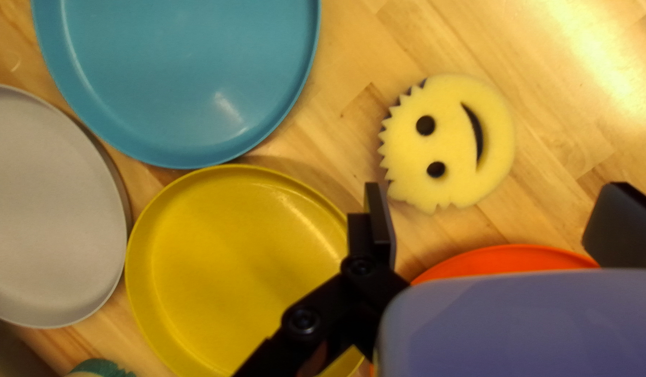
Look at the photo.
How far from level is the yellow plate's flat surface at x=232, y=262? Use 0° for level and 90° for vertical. 0°.
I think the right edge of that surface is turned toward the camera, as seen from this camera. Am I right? Yes.
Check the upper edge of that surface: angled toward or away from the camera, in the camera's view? Toward the camera.
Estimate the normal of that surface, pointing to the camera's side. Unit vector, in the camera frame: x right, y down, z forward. [-0.18, 0.23, -0.96]
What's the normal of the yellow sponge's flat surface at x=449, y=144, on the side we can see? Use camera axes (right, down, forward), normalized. [-0.18, 0.22, -0.96]
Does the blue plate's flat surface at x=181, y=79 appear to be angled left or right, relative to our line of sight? Left.
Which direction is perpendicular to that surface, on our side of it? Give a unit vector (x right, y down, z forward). [-0.18, 0.23, -0.96]
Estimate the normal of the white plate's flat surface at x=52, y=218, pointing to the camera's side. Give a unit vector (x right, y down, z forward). [-0.18, 0.23, -0.96]
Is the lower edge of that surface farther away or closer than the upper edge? Farther away.
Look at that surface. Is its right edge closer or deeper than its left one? Closer.
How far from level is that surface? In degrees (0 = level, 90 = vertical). 0°.
